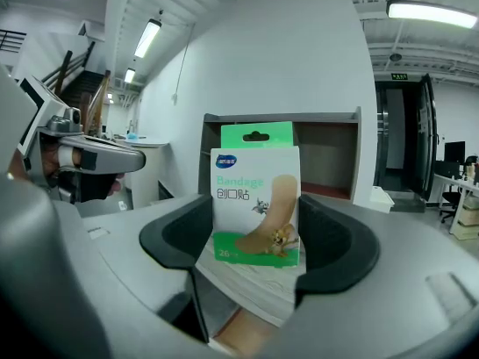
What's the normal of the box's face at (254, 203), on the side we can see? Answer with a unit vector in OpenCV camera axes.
x=-0.16, y=0.19, z=-0.97
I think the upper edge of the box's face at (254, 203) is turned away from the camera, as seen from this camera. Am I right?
No
